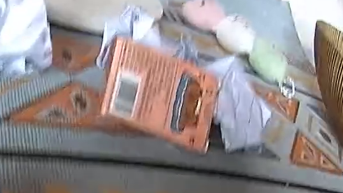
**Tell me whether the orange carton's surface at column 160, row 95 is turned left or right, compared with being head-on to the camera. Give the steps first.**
Normal (right, down, forward): (0.35, -0.11, -0.93)
Result: right

